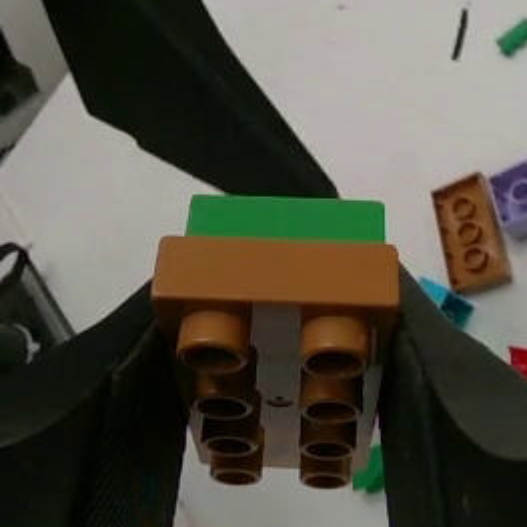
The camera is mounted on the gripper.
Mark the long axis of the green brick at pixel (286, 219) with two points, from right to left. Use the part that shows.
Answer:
(384, 221) and (187, 216)
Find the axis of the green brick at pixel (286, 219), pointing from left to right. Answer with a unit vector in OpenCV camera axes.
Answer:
[1.00, 0.03, -0.02]
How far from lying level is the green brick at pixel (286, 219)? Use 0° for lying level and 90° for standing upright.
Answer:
38 deg
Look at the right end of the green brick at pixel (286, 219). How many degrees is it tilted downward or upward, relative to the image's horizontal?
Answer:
2 deg down
